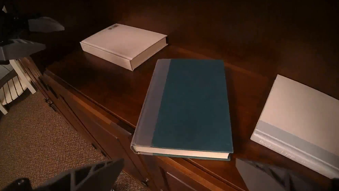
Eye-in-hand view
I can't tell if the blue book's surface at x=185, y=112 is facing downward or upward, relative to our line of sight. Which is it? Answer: Upward.
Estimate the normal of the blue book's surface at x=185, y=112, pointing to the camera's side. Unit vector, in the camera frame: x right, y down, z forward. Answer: x=-0.10, y=-0.71, z=-0.69
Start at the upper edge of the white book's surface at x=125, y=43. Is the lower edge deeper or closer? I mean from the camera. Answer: Closer.
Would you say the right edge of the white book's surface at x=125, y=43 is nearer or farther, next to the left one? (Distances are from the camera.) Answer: Nearer.
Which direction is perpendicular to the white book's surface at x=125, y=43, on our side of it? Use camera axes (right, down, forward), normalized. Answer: x=-0.08, y=-0.72, z=-0.69
